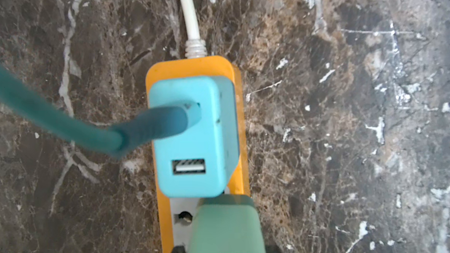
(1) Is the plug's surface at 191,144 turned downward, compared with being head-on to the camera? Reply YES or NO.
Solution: YES
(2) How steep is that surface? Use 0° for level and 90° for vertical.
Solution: 4 deg
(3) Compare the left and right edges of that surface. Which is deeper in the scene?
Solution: left
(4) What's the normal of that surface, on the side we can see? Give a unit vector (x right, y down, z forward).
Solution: (-0.11, 0.18, -0.98)
